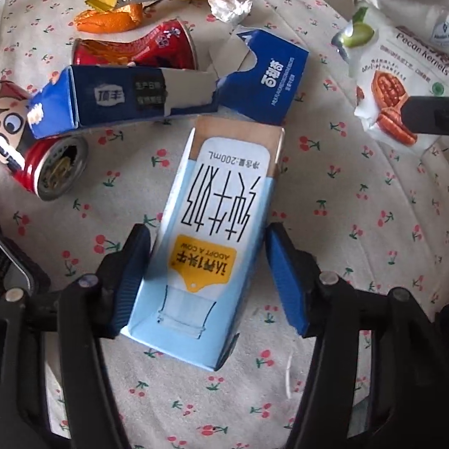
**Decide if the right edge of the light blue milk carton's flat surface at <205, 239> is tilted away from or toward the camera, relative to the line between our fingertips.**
Toward.

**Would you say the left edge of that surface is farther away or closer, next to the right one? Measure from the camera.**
Farther away.

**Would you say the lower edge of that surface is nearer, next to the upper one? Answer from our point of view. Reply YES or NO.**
YES

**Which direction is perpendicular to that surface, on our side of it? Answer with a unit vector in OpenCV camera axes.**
(-0.09, -0.21, -0.97)

